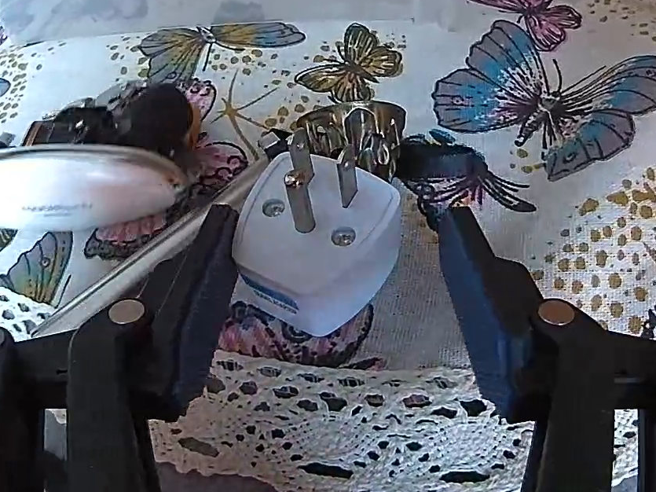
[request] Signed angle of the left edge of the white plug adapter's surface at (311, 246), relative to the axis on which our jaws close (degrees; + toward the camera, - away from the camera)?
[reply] -5
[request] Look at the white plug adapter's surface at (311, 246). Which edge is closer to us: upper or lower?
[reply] lower
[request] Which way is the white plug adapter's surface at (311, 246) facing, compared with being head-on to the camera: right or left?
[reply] left
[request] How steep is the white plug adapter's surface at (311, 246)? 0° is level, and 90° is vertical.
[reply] 2°
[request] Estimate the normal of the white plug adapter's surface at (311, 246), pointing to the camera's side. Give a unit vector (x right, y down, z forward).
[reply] x=-0.10, y=-0.51, z=-0.86
